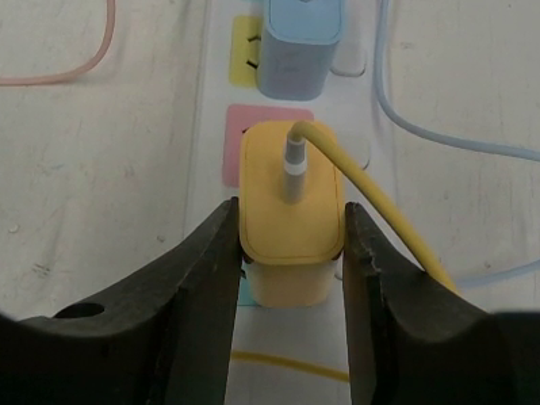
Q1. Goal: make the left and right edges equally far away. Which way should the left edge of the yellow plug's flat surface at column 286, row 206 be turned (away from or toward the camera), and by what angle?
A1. Turn it toward the camera by 1°.

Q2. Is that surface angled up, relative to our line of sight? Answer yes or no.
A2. Yes.

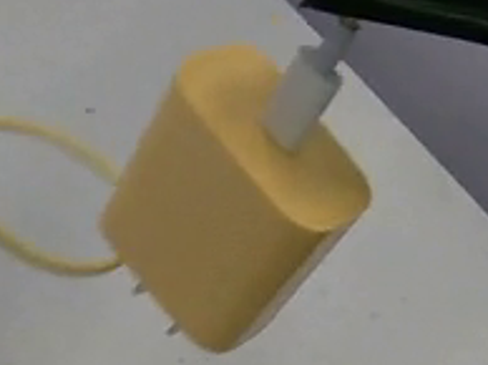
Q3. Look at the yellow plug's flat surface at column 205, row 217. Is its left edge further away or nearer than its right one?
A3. Further away.

